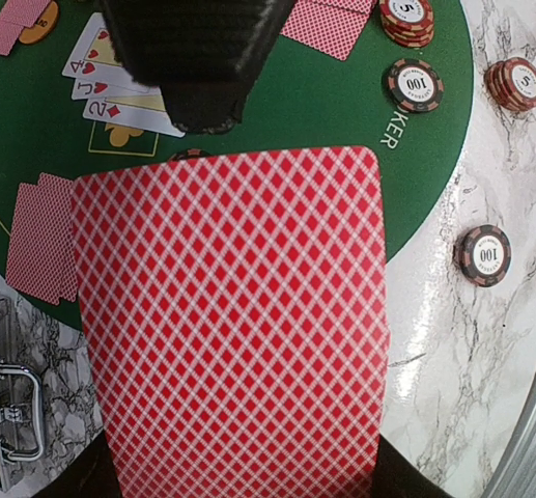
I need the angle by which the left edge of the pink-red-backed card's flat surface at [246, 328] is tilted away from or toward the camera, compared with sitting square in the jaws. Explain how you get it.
Normal (right, down, forward): (0.00, 0.10, -1.00)
Line between the fingertips: (1.00, -0.02, 0.08)
Result: away from the camera by 5 degrees
